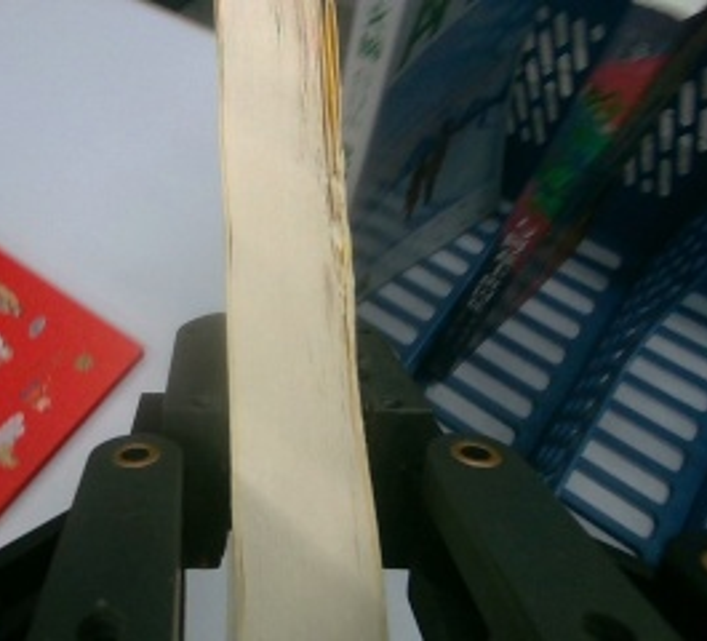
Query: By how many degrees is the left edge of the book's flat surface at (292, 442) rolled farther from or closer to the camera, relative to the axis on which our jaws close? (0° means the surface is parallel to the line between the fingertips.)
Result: Farther by 3°
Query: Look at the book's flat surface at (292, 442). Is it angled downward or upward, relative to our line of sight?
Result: Up
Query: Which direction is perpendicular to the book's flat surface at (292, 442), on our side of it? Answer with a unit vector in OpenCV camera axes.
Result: [0.17, -0.34, -0.93]
